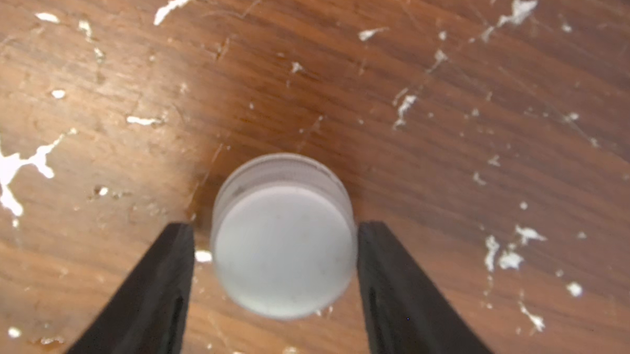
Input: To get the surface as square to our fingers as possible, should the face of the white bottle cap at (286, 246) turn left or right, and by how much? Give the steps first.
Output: Normal (right, down, forward): (0.13, 0.42, -0.90)
Fingers: (-0.11, -0.72, 0.69)
Result: 0°
